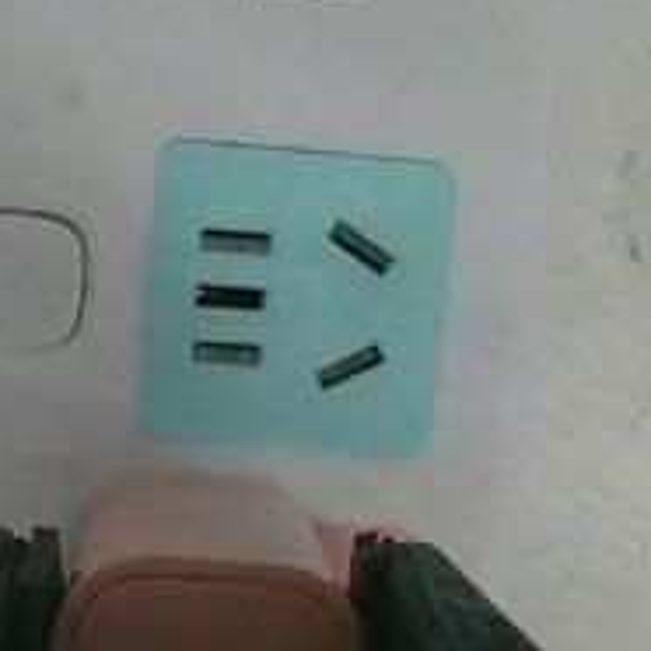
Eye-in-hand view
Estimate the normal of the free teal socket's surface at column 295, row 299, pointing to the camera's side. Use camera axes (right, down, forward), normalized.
x=0.27, y=0.08, z=-0.96

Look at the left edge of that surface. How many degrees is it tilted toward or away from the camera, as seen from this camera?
toward by 15 degrees

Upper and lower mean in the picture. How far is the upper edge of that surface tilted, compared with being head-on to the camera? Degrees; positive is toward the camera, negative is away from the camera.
4

